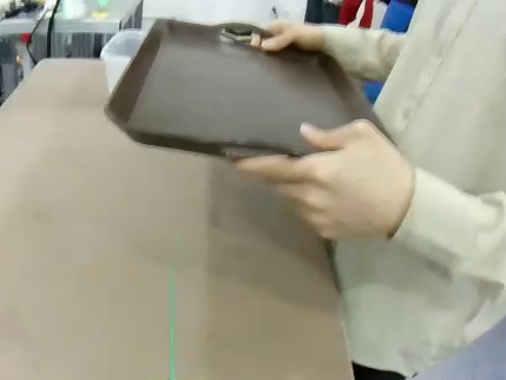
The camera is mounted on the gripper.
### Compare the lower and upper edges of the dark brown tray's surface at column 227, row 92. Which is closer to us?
The lower edge

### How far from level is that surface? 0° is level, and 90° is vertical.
3°

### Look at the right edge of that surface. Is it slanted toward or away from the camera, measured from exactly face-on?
Away from the camera

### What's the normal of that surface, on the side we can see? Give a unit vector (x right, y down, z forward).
[0.26, -0.77, -0.58]

